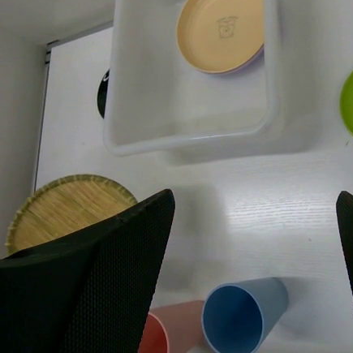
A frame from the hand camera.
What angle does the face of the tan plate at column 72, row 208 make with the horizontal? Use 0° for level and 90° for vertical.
31 degrees.
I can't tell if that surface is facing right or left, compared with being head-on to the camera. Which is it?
Left.
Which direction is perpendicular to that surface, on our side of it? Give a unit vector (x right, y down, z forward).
[-0.14, -0.07, -0.99]
